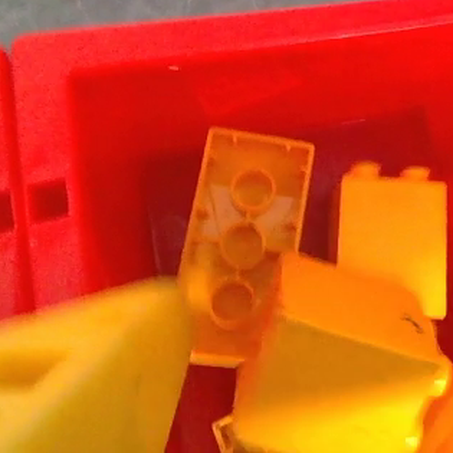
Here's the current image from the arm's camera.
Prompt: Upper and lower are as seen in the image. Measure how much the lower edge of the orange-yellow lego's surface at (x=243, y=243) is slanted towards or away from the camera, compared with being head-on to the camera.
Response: 5° towards the camera

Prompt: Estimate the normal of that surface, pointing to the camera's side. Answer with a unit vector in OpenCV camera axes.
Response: (-0.01, -0.11, -0.99)

